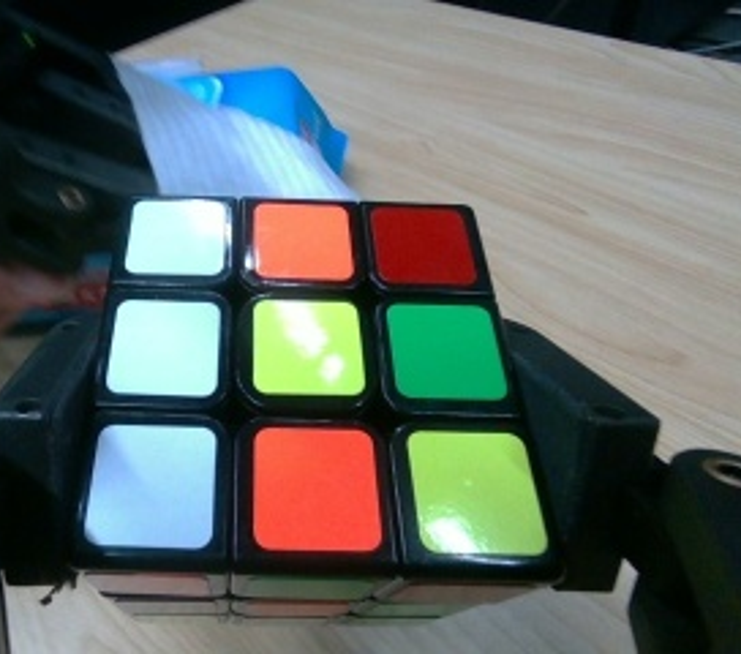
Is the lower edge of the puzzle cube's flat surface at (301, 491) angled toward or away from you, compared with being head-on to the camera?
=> Toward.
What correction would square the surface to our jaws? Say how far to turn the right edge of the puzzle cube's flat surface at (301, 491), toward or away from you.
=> Turn it away from me by 4°.
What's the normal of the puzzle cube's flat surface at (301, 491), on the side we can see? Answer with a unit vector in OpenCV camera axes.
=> [0.14, -0.55, -0.82]
